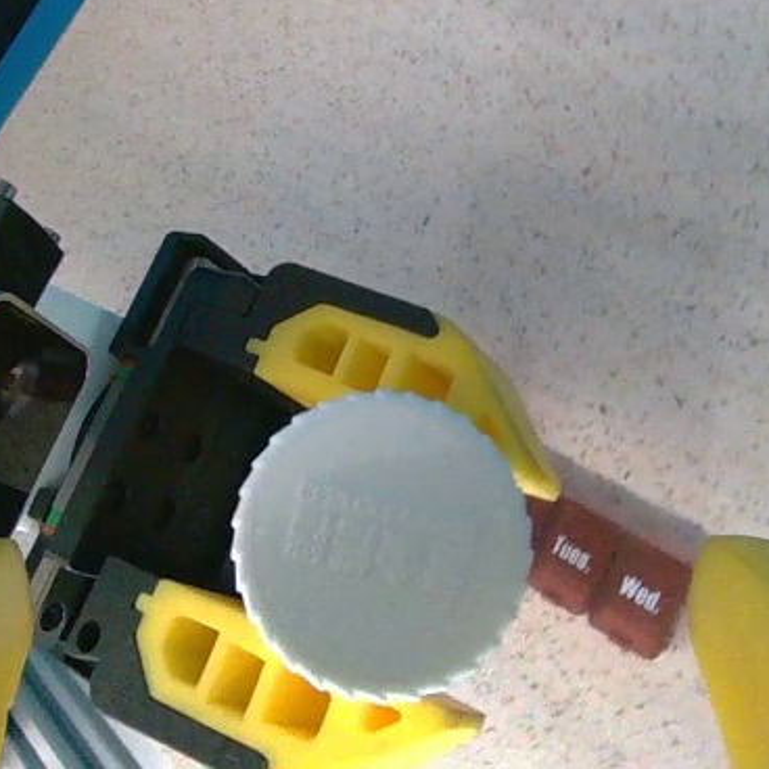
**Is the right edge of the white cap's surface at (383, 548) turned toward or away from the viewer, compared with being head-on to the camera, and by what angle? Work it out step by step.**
Normal (right, down, forward): x=0.00, y=-0.18, z=-0.98
Result: 0°

